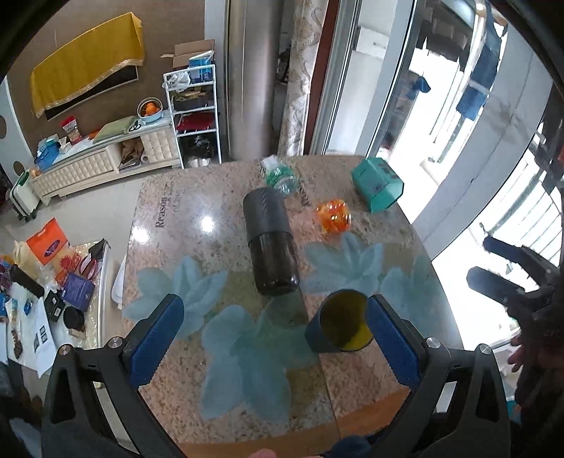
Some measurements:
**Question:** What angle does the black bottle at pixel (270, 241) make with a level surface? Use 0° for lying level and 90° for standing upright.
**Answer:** 8 deg

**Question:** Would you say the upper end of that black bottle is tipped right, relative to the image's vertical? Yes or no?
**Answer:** No

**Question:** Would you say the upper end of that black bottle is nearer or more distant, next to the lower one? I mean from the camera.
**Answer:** More distant

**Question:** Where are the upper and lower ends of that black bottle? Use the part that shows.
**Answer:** (260, 188) and (281, 294)

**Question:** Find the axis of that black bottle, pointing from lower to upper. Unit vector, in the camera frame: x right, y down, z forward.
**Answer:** (-0.20, -0.88, 0.44)

